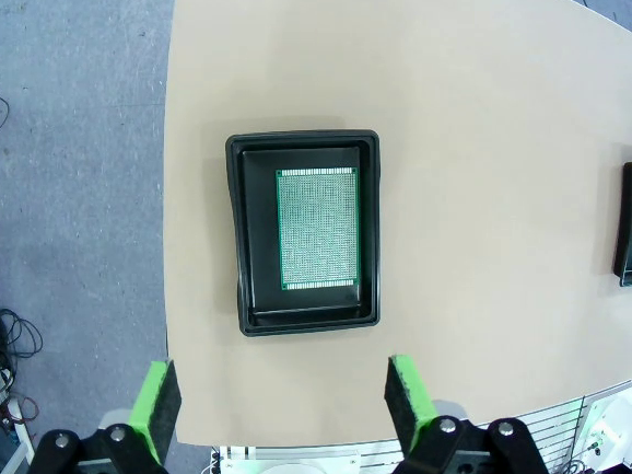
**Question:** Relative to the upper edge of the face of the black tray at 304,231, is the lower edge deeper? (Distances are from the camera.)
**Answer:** yes

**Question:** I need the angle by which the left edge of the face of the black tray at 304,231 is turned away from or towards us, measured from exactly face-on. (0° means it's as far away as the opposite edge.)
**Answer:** 8 deg towards

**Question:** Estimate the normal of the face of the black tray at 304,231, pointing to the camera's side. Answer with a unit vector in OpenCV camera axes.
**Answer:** x=0.16, y=0.19, z=-0.97

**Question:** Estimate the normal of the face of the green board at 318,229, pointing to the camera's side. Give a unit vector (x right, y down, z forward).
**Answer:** x=0.15, y=0.19, z=-0.97

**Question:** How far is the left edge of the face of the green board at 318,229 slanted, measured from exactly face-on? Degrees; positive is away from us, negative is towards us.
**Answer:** -9

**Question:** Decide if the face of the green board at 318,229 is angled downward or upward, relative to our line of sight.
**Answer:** down

